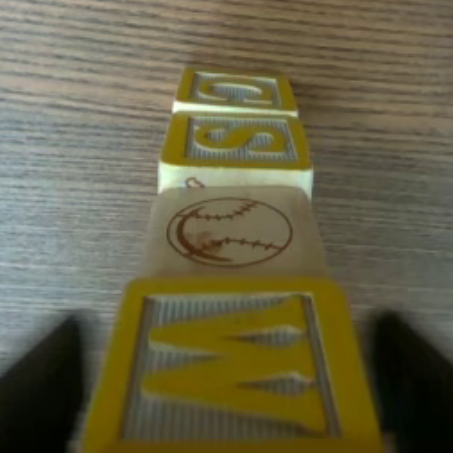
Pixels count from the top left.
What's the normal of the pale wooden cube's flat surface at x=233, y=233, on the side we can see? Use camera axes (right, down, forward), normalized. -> [0.02, -0.83, -0.56]
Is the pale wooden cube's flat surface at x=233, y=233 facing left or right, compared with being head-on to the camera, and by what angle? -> 2 deg right.
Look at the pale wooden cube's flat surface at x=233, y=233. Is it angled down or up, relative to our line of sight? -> Up.
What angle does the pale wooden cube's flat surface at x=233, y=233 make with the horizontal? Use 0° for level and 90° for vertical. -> 87 deg.
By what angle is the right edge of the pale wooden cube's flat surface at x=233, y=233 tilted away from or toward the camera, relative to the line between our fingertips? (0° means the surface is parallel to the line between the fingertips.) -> 1 deg away from the camera.
